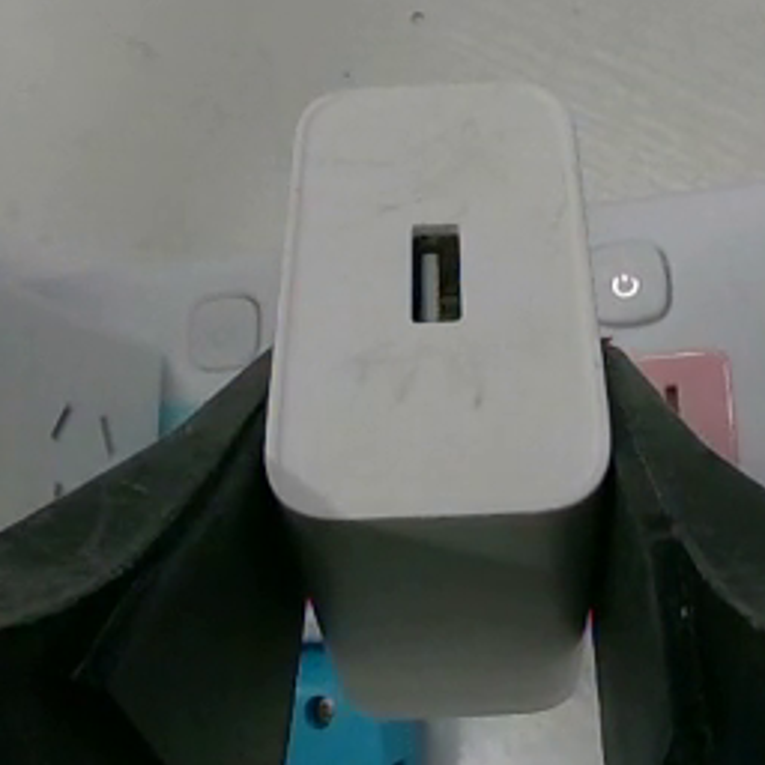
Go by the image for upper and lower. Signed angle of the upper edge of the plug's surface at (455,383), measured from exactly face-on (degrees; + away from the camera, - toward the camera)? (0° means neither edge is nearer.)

30

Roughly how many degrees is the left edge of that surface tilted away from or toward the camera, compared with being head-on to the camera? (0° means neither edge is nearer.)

5 degrees away from the camera

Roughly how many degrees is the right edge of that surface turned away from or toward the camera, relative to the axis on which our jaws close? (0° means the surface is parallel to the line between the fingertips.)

2 degrees toward the camera

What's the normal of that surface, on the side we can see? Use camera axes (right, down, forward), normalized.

x=-0.12, y=-0.51, z=-0.85

